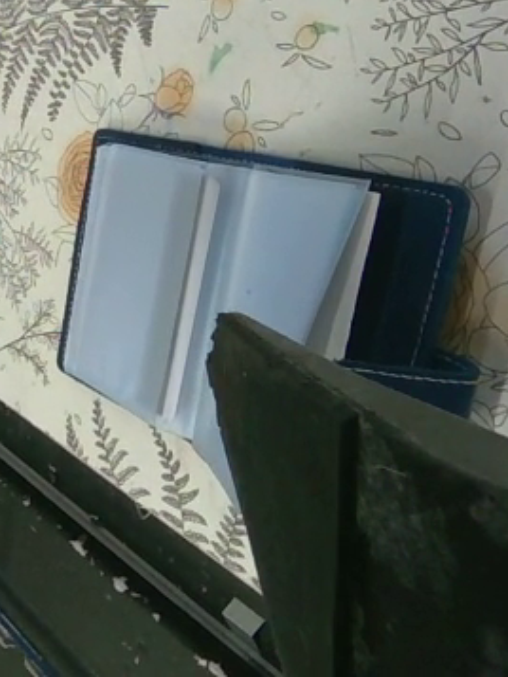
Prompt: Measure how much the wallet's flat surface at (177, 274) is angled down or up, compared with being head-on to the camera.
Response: 0 degrees

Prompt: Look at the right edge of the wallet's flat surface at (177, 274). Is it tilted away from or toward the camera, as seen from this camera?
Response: toward the camera

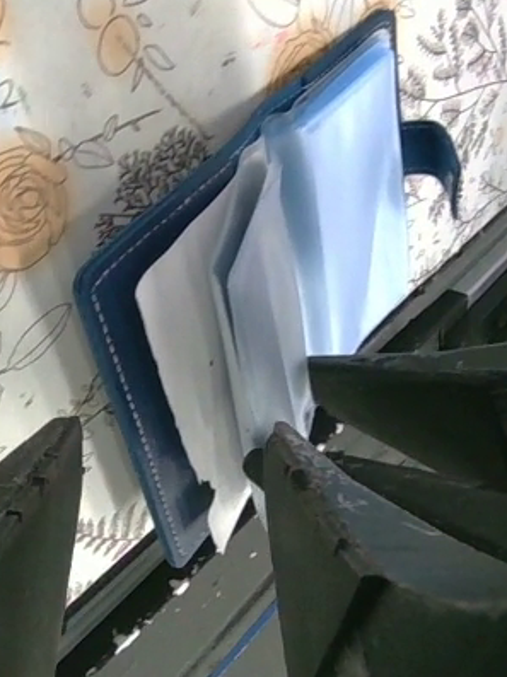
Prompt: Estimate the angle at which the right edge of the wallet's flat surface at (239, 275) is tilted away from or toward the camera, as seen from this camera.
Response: away from the camera by 56 degrees

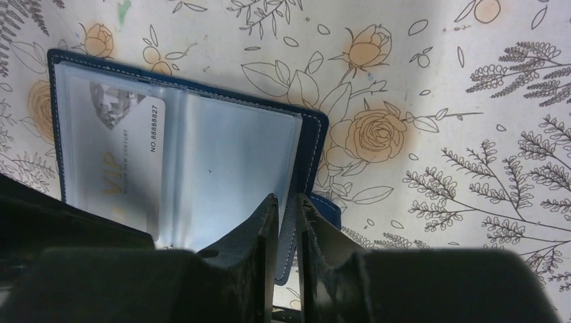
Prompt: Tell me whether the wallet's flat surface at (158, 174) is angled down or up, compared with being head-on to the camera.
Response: down

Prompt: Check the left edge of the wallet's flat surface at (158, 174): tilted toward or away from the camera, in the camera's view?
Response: away from the camera

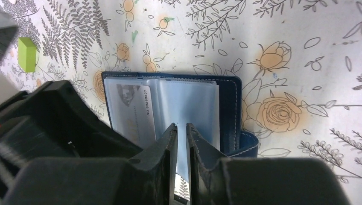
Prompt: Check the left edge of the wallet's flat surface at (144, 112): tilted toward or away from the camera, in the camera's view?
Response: away from the camera

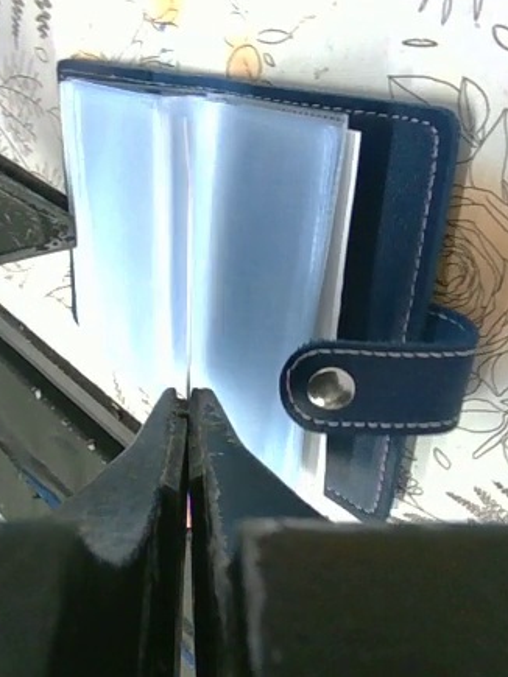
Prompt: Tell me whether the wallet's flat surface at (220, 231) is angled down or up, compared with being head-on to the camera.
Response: down

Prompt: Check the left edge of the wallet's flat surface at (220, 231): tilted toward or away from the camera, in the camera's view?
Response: away from the camera

